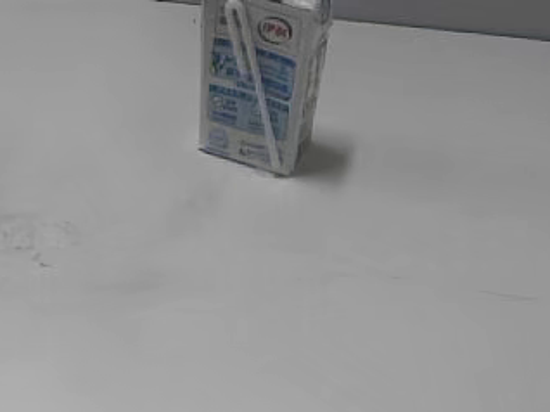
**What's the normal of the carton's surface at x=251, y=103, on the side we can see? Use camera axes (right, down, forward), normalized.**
x=-0.40, y=0.57, z=-0.72

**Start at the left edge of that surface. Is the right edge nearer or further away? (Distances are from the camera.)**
nearer

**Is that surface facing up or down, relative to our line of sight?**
down

